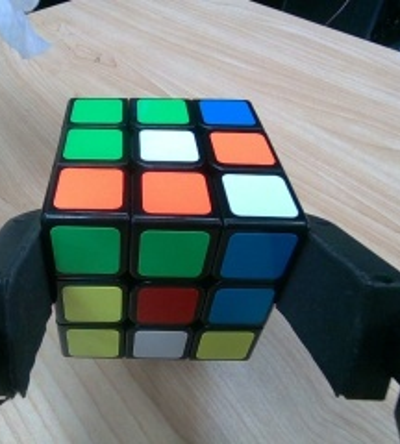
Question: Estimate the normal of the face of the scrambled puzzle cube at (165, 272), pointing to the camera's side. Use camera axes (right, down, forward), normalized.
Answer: [0.14, 0.62, -0.77]

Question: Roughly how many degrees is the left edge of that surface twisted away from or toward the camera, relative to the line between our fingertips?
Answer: 0°

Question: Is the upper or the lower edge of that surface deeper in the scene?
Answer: the lower edge

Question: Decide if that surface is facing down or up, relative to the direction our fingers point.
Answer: down

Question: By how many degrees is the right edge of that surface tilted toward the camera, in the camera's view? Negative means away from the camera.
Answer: -6

